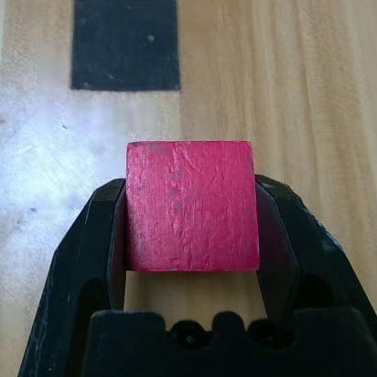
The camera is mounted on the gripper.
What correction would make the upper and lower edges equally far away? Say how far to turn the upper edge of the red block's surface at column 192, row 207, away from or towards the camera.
turn it 10° towards the camera
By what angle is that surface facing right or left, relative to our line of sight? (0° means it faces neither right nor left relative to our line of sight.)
4° right
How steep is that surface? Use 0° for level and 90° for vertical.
5°
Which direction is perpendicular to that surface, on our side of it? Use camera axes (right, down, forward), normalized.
(0.05, -0.22, -0.97)
